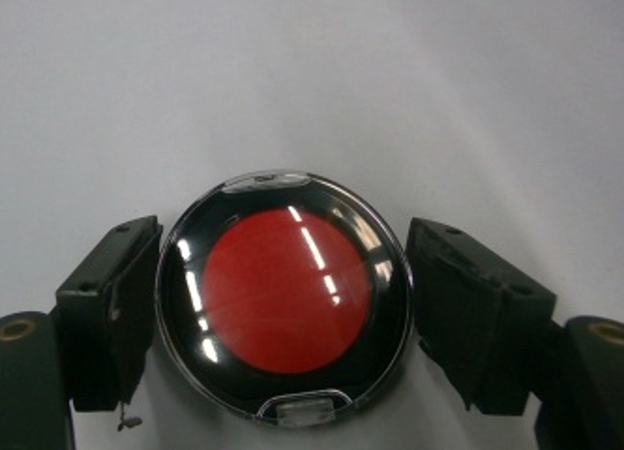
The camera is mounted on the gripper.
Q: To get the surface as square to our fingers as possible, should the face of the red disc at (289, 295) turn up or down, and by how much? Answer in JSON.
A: {"turn": "down", "degrees": 40}
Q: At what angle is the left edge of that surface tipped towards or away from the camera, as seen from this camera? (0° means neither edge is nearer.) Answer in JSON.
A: {"direction": "towards", "degrees": 6}
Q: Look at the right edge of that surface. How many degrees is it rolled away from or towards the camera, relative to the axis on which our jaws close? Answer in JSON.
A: {"direction": "towards", "degrees": 1}
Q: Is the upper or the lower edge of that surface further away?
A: upper
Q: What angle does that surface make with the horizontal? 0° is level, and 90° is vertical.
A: 1 degree
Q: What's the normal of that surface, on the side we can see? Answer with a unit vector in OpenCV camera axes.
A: x=0.14, y=-0.37, z=-0.92
